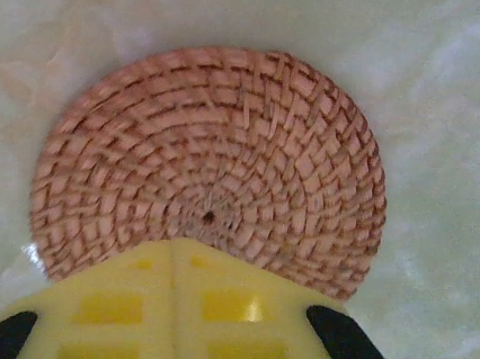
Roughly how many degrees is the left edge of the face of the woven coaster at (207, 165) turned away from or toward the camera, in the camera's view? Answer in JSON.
{"direction": "toward", "degrees": 6}
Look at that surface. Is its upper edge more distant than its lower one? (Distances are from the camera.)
no
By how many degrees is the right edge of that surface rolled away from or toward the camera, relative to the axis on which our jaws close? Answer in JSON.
{"direction": "none", "degrees": 0}
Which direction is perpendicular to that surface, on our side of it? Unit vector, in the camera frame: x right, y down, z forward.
[0.16, 0.47, -0.87]
